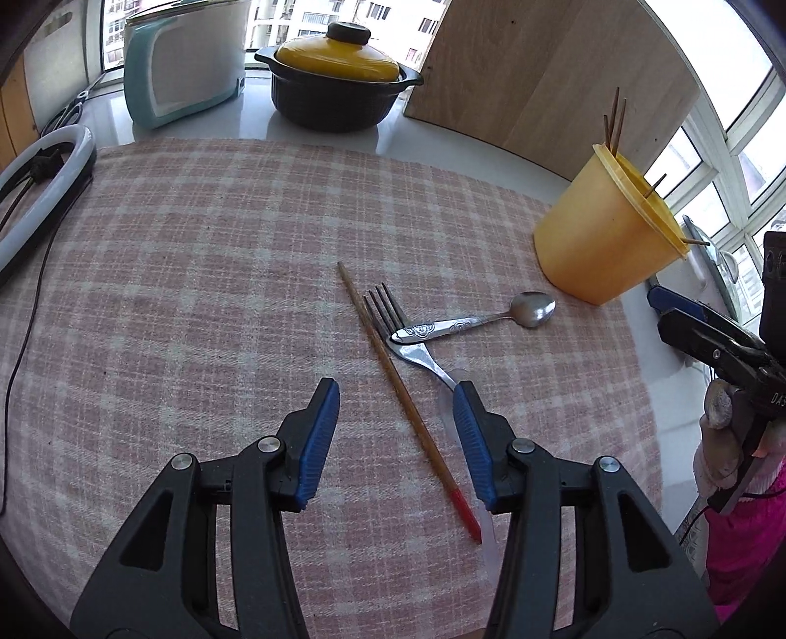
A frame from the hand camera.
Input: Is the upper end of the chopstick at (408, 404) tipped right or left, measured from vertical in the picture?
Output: left
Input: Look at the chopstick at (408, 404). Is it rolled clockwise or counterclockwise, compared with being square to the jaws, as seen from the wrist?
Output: counterclockwise
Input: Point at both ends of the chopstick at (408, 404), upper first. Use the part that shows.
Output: (338, 262) and (481, 542)
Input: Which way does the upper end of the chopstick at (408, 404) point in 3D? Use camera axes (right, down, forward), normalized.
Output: (-0.44, -0.86, 0.27)
